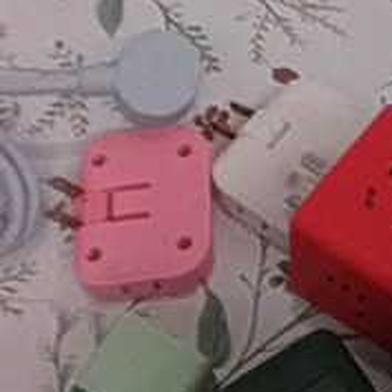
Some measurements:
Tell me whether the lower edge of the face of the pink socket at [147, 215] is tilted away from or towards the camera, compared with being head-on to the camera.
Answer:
towards the camera
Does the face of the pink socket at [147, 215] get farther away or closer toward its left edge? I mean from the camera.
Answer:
farther away
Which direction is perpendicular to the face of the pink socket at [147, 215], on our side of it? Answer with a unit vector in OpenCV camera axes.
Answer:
[-0.15, -0.49, -0.86]
